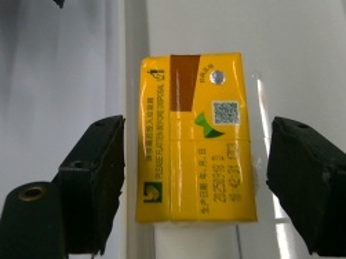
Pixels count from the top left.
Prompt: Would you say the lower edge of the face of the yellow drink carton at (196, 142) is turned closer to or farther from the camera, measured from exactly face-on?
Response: Closer

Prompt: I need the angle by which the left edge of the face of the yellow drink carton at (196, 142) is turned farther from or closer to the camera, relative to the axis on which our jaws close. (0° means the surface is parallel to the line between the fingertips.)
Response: Farther by 2°

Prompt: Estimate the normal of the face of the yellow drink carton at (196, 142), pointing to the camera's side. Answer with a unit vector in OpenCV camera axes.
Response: (0.00, -0.32, -0.95)

